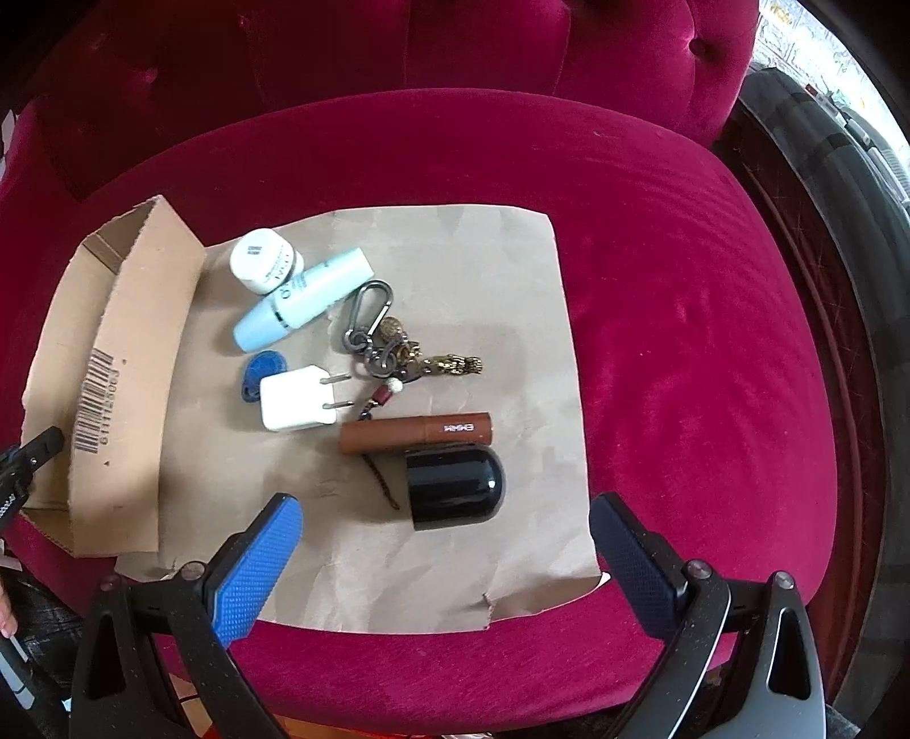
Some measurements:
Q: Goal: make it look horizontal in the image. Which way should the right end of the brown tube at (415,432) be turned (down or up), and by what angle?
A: turn it down by 6°
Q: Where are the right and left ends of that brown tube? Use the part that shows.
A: (492,424) and (338,439)
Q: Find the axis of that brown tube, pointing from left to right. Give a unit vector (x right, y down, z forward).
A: [0.99, -0.10, 0.02]
